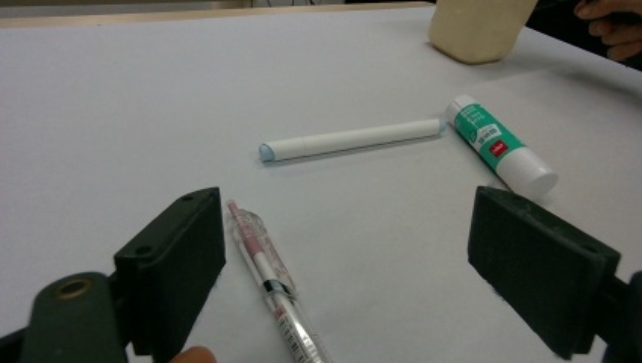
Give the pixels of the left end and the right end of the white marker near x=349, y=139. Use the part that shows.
x=259, y=152 and x=444, y=126
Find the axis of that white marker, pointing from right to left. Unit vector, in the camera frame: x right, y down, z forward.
[-0.92, 0.17, -0.36]
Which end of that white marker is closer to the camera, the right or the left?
left
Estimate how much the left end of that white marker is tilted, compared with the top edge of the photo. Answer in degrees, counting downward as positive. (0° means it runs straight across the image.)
8
